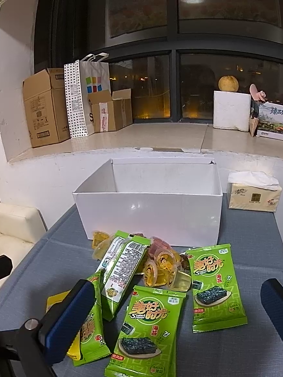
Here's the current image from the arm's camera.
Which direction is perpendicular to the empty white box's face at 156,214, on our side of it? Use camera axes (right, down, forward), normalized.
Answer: [-0.25, 0.46, -0.85]
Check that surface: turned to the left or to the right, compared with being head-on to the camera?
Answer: left
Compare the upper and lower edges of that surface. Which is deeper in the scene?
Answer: lower
